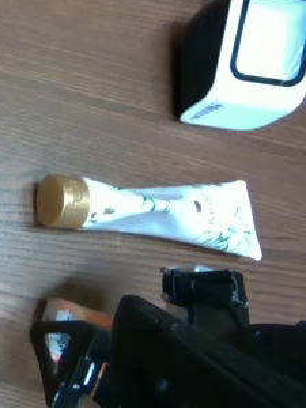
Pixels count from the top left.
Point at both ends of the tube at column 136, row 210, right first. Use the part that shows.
column 263, row 222 and column 36, row 201
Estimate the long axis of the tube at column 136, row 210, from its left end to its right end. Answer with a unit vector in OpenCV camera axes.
x=0.78, y=0.07, z=0.62
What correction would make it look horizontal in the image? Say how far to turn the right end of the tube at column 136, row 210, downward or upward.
turn it upward by 5°
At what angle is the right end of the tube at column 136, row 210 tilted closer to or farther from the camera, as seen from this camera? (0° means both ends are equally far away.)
farther from the camera by 38°
